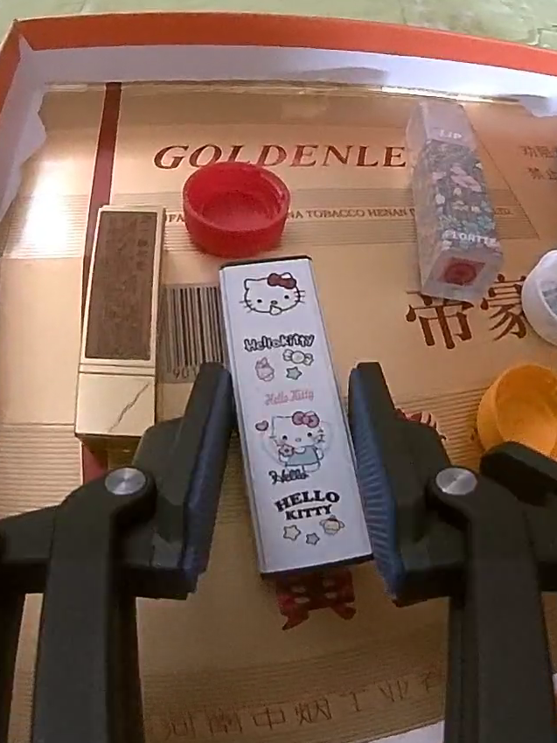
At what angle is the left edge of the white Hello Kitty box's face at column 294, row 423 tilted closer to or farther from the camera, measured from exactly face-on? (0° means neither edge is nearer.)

4 deg closer

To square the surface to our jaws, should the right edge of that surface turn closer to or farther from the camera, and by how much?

turn it 3 deg closer to the camera

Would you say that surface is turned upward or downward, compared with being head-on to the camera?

up

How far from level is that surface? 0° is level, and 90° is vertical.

6 deg

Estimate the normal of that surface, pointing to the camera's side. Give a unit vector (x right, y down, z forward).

[0.05, -0.36, -0.93]

